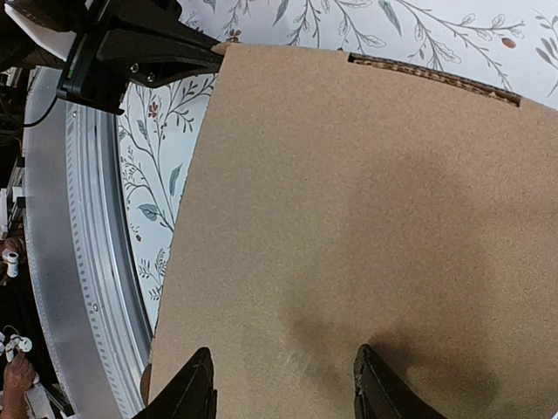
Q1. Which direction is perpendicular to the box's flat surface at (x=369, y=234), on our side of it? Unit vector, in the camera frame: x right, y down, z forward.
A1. (-0.51, -0.01, -0.86)

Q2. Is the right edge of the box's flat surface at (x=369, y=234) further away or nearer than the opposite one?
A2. nearer

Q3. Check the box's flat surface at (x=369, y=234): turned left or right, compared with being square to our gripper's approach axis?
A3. left

